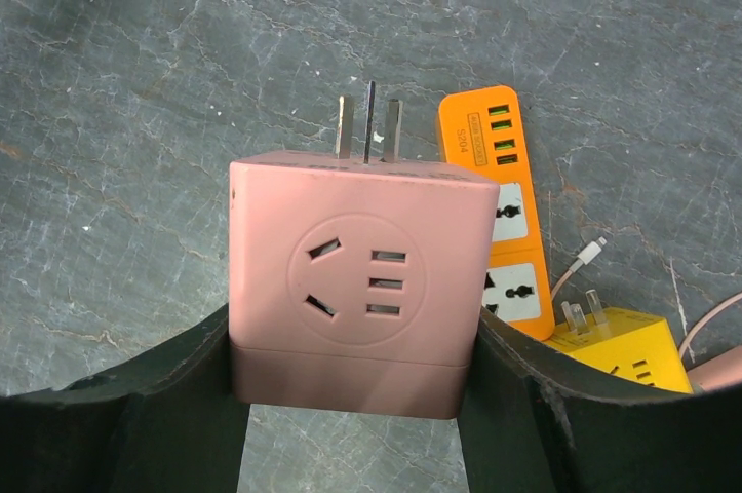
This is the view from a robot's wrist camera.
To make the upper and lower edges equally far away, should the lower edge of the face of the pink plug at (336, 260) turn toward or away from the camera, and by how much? Turn it 18 deg toward the camera.
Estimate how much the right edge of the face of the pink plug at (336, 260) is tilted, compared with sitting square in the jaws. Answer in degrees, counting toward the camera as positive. 1
